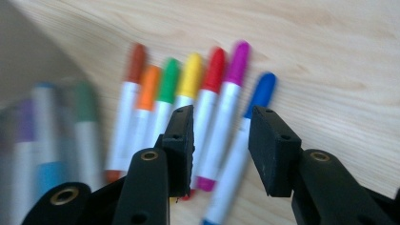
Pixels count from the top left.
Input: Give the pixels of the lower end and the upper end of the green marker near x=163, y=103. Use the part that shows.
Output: x=153, y=147 and x=174, y=59
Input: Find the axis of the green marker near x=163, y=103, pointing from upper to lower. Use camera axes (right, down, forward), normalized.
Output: [-0.18, 0.95, -0.27]
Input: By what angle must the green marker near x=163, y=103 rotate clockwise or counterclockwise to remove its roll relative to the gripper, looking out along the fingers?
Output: turn it 12° counterclockwise
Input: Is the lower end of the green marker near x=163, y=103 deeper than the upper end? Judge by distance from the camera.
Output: no
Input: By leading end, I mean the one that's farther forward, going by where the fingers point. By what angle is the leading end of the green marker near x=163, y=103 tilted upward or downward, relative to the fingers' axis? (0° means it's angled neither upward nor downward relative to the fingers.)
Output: 57° upward
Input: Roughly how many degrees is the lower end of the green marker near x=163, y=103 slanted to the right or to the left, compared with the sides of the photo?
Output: 14° to the left
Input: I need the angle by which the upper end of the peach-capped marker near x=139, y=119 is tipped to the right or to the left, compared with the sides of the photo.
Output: 17° to the right
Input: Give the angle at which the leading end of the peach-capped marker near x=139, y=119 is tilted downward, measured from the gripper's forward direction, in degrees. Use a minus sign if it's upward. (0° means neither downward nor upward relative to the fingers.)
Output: -57
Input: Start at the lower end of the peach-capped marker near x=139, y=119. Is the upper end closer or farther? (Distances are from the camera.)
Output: farther
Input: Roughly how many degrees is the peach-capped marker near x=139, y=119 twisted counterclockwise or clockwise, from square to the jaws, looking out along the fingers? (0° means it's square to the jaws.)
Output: 14° clockwise
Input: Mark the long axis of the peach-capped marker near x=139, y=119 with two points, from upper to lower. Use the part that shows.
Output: x=156, y=66 and x=123, y=176
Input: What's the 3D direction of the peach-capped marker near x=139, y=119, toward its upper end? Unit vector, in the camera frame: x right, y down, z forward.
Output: [0.21, -0.94, 0.27]
